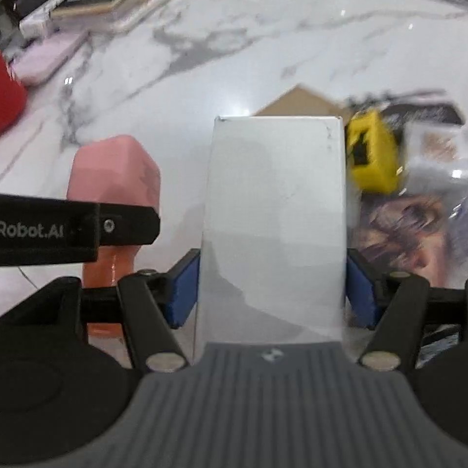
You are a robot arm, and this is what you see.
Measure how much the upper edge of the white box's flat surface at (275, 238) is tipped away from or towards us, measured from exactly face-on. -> Away by 7 deg.
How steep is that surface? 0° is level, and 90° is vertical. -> 23 deg.
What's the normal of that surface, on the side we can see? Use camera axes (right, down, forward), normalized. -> x=-0.19, y=-0.14, z=-0.97
